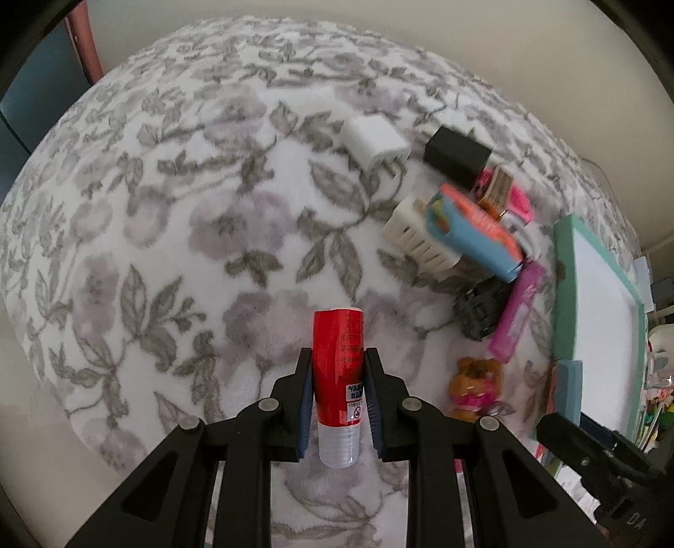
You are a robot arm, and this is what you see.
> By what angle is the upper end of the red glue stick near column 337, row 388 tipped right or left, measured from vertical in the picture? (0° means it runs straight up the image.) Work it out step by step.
Ends: upper column 334, row 308; lower column 341, row 468
Result: left by 3 degrees
